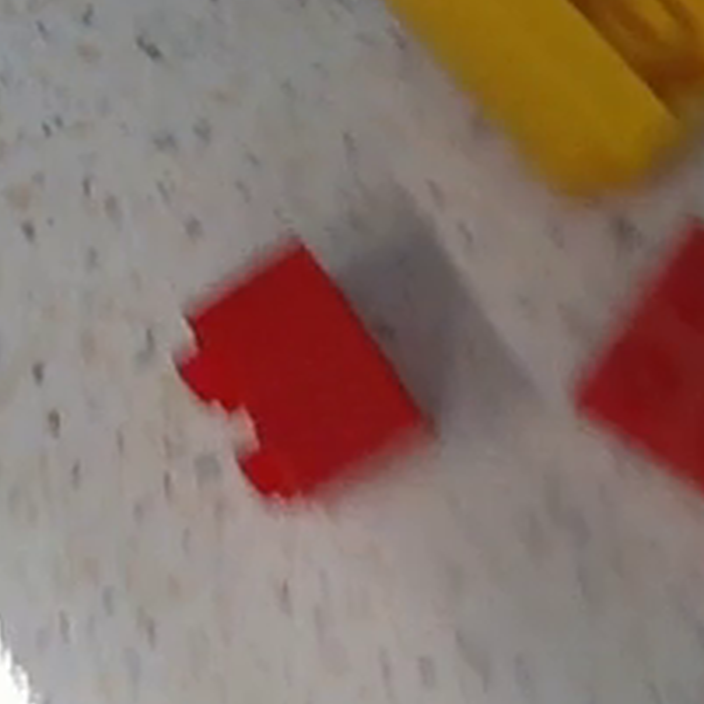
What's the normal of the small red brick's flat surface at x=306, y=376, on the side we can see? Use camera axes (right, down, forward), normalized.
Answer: x=-0.13, y=-0.08, z=-0.99
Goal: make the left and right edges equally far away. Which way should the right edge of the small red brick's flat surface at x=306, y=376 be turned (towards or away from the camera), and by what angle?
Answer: turn it 10° away from the camera
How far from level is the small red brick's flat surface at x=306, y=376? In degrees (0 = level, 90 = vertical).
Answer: 2°
